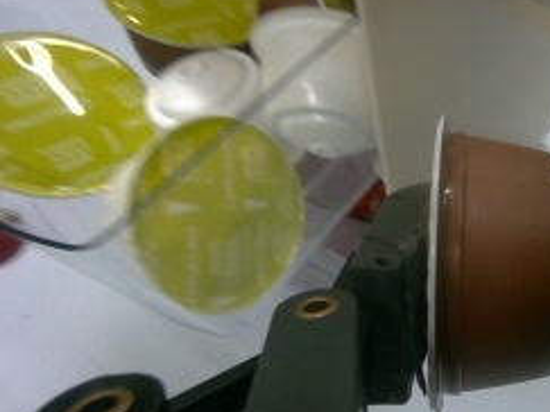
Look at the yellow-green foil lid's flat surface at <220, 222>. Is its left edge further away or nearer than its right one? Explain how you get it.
Normal (right, down, forward): x=0.64, y=0.06, z=-0.77
Result: nearer
